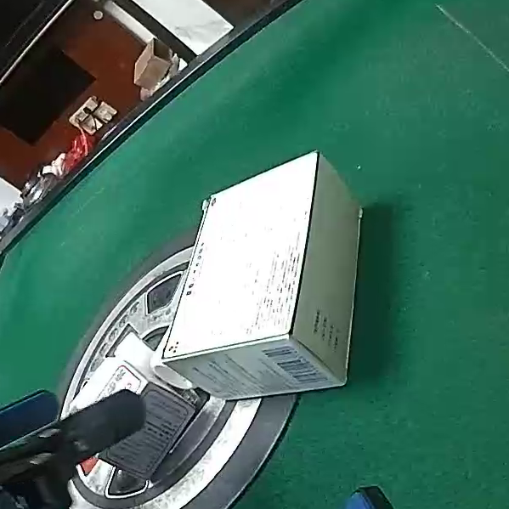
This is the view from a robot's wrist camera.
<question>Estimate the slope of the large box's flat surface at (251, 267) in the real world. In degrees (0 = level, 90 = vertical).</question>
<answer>1 degree</answer>
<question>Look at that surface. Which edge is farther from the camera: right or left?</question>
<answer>Left</answer>
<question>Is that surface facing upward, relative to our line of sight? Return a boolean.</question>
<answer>True</answer>
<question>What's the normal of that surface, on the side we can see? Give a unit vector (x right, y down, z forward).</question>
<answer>(-0.60, -0.56, -0.56)</answer>
